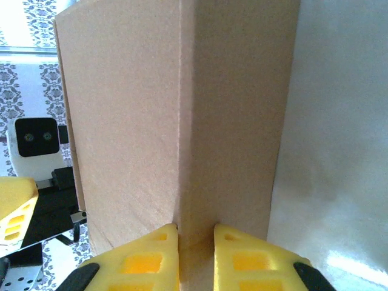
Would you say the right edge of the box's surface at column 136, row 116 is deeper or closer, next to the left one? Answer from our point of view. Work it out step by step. Normal (right, down, forward): (-0.77, 0.20, -0.60)
Result: closer
